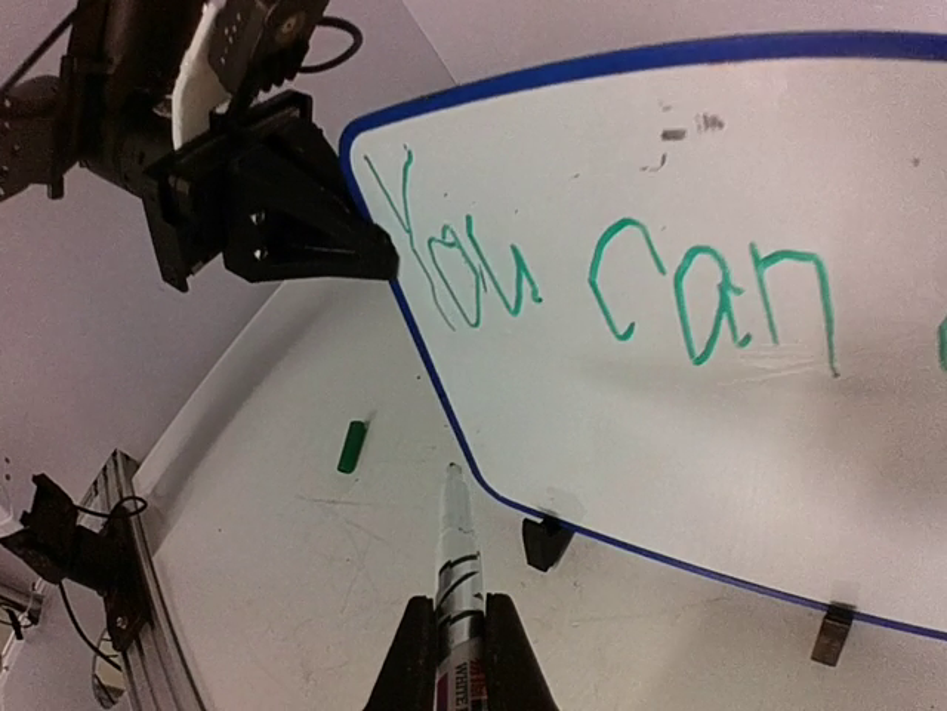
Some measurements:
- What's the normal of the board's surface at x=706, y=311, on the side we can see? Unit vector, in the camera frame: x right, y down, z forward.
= (-0.59, 0.58, -0.56)
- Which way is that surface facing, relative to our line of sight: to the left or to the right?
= left
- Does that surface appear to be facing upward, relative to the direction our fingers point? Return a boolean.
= false
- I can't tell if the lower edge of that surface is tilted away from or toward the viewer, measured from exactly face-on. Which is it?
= away
